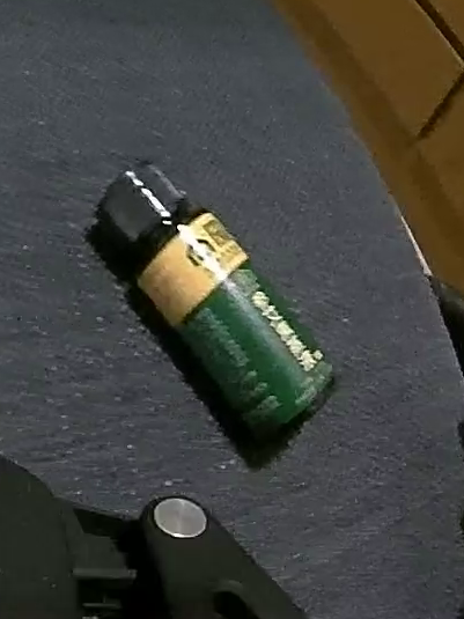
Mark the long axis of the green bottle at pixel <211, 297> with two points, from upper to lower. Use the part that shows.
<117, 177> and <297, 422>
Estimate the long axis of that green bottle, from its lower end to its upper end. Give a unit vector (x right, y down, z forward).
x=-0.63, y=-0.78, z=0.05
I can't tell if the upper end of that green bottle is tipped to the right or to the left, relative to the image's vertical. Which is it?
to the left
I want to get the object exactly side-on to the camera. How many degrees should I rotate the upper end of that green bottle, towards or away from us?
turn it towards us by 5 degrees
